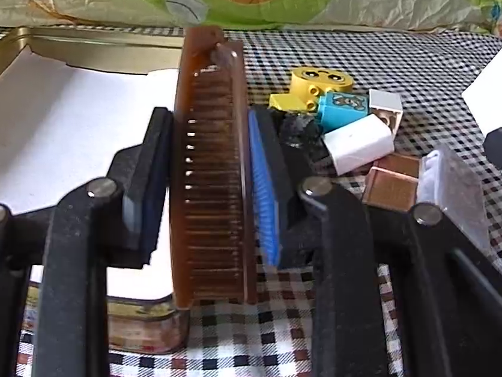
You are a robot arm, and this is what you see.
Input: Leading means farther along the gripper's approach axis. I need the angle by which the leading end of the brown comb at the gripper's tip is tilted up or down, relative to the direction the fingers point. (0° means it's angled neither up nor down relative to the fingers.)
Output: Up by 37°
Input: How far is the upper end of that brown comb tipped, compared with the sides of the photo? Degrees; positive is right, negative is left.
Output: -1
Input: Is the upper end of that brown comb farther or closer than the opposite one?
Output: Farther
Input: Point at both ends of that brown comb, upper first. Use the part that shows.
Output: (208, 26) and (214, 309)
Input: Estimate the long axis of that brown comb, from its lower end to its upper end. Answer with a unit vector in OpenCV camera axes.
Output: [-0.06, -0.98, 0.20]
